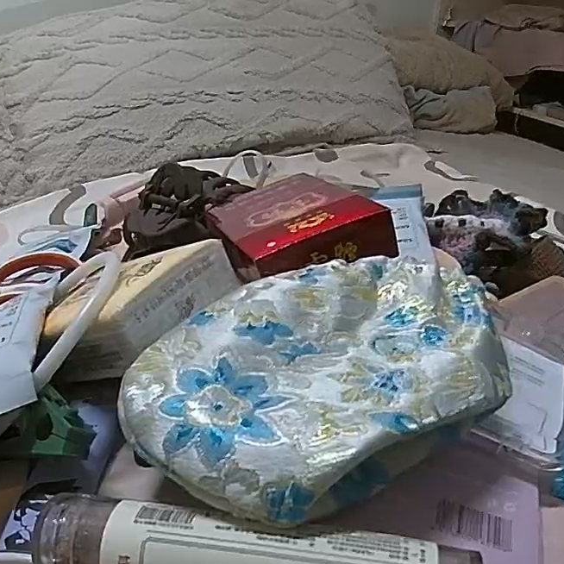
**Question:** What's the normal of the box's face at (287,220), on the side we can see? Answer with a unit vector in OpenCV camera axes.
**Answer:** x=-0.28, y=-0.84, z=-0.46

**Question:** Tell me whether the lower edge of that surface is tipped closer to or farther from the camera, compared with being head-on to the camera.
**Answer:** closer

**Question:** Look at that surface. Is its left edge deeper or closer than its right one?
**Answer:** deeper

